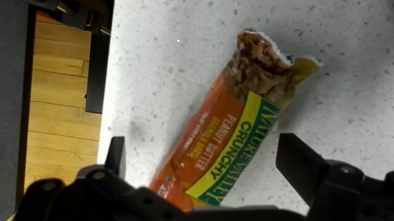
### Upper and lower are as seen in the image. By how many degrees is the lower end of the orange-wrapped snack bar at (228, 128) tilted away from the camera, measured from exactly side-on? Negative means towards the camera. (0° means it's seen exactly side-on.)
3

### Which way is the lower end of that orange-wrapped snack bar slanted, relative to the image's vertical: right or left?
Left

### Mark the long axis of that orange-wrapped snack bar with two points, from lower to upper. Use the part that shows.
(177, 208) and (283, 43)

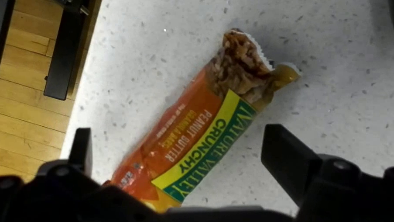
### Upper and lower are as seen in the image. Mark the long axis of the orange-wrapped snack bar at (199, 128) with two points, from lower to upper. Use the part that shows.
(134, 205) and (267, 47)

